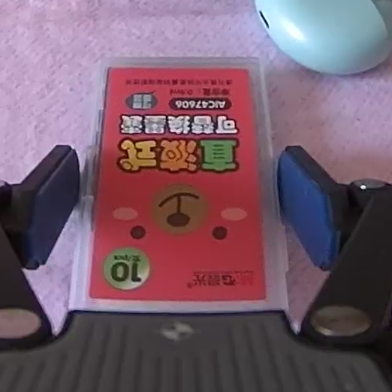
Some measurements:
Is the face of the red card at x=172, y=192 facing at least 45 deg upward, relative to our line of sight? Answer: no
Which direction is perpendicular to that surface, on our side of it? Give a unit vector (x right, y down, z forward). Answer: (0.02, -0.46, -0.89)
